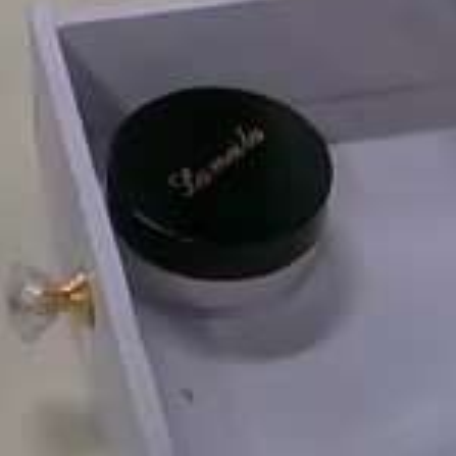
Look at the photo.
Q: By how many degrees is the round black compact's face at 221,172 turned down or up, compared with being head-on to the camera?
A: 40 deg up
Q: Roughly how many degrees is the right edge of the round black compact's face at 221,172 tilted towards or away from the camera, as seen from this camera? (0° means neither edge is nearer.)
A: 7 deg away
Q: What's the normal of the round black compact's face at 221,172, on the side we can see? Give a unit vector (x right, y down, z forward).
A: [0.09, -0.61, -0.79]
